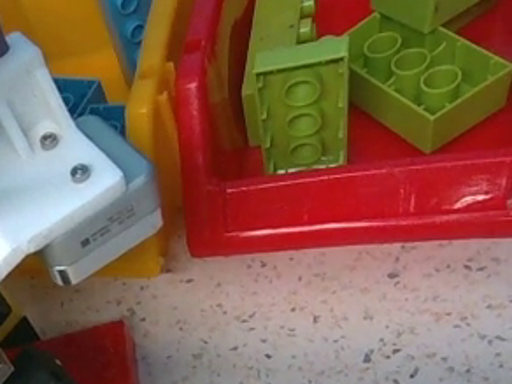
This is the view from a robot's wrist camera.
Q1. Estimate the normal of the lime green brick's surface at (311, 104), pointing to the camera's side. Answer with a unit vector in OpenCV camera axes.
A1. (0.02, 0.71, -0.71)

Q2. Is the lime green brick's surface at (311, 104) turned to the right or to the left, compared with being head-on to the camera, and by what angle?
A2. 5° to the right

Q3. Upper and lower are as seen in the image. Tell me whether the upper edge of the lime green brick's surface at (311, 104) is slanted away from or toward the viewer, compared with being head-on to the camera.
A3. Toward the viewer

